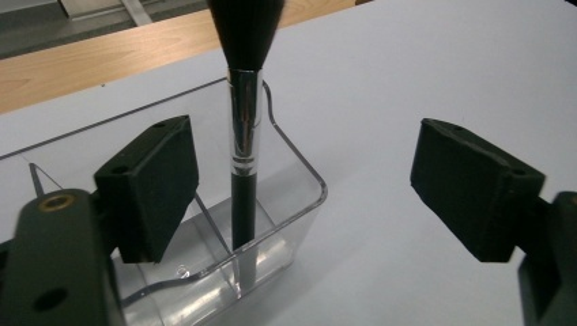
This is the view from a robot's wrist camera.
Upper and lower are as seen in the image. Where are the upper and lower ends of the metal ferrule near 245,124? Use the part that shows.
246,70 and 244,175
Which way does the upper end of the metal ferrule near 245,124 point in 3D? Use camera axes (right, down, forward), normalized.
(0.09, -0.85, -0.52)
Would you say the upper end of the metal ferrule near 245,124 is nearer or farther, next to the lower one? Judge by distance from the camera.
nearer
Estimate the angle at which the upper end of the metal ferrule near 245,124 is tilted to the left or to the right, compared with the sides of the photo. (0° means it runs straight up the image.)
right by 1 deg
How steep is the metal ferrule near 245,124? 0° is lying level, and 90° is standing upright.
65 deg
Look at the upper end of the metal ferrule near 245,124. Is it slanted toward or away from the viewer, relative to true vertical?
away
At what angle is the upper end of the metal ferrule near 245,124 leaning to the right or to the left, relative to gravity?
right by 2 deg
